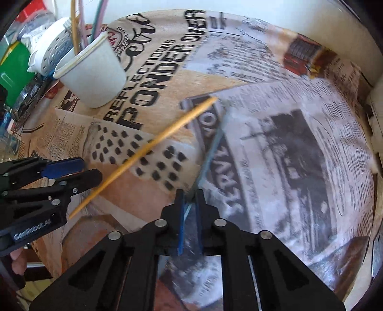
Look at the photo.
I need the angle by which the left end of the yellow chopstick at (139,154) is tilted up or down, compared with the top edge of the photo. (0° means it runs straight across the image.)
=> 39° down
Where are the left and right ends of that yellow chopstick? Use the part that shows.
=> (69,218) and (217,97)
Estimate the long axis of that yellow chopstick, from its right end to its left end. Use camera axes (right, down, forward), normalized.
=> (-0.78, 0.61, -0.11)
